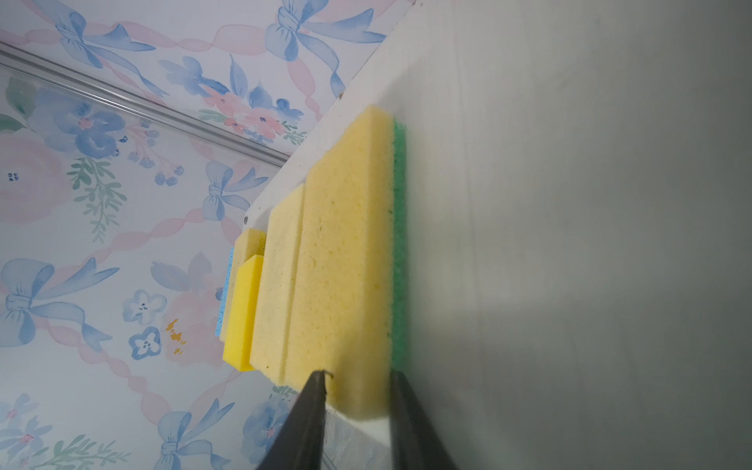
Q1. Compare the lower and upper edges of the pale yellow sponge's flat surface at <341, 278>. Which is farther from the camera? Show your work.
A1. Normal (right, down, forward): x=-0.77, y=-0.19, z=-0.61
Result: The upper edge.

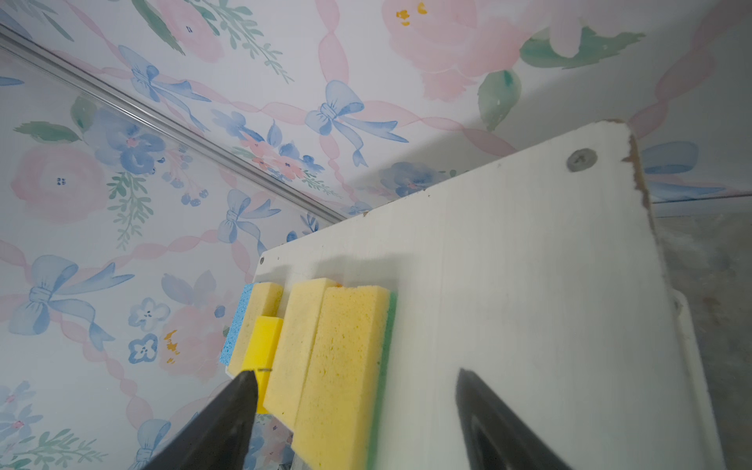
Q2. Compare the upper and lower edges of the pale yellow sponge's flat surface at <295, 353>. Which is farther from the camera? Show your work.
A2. Normal (right, down, forward): x=-0.72, y=-0.37, z=-0.59
Result: The upper edge.

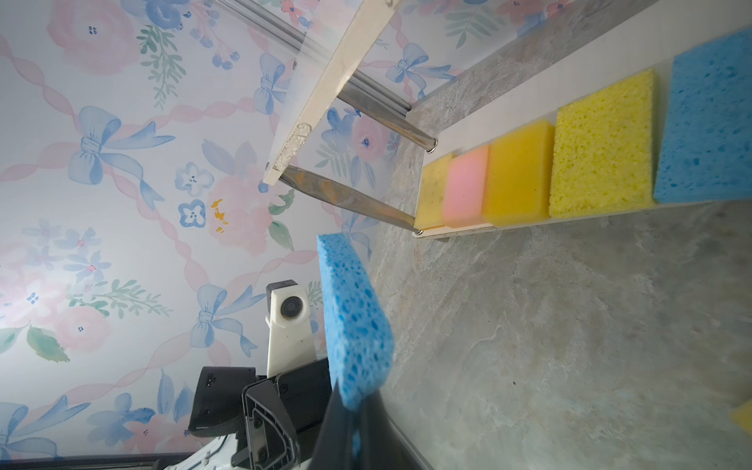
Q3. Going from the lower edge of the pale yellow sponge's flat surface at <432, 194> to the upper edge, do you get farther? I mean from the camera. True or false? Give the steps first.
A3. Normal (right, down, forward): x=-0.82, y=-0.29, z=-0.49
Result: True.

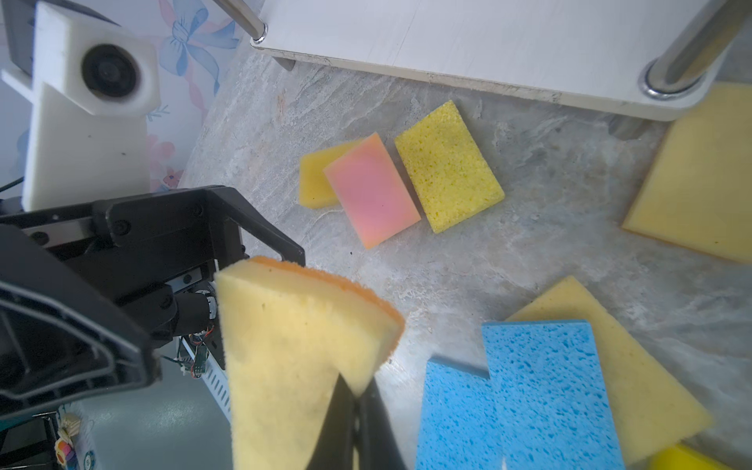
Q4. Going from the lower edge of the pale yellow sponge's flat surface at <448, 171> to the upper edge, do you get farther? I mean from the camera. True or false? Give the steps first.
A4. Normal (right, down, forward): x=-0.40, y=-0.15, z=-0.90
Result: True.

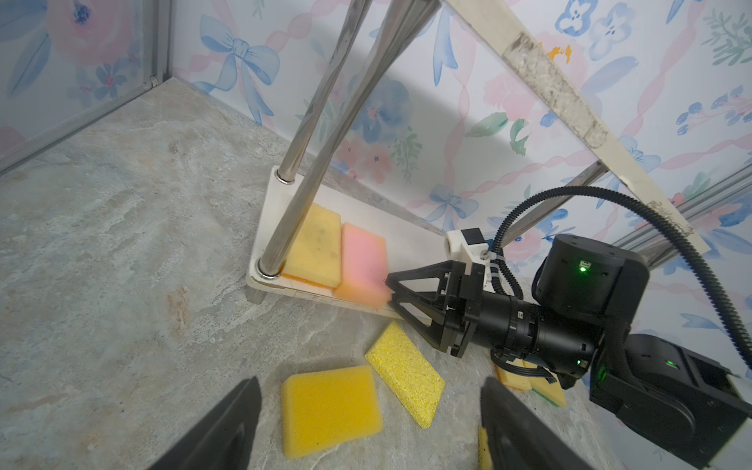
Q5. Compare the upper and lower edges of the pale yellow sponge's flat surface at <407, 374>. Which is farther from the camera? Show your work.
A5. Normal (right, down, forward): x=0.54, y=-0.60, z=-0.60
Result: The upper edge.

